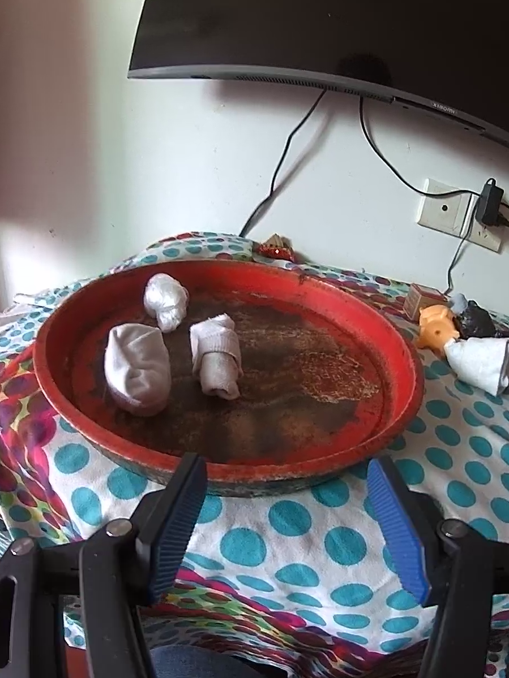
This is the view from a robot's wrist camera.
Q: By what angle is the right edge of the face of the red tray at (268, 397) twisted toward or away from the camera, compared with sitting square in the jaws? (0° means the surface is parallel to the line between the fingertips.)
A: 9 degrees away from the camera
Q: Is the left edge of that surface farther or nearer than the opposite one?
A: nearer
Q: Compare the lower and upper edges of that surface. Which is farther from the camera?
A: the upper edge
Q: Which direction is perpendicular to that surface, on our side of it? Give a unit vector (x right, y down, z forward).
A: x=0.13, y=-0.86, z=-0.50
